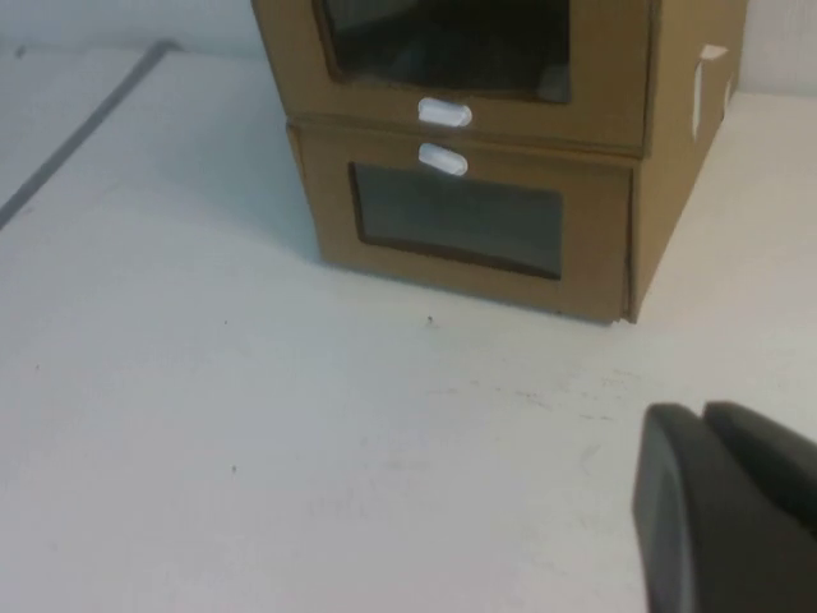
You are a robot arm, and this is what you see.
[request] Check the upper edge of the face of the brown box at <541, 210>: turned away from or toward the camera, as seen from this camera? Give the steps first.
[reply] Normal (right, down, forward): [-0.47, 0.68, -0.57]
Result: Toward.
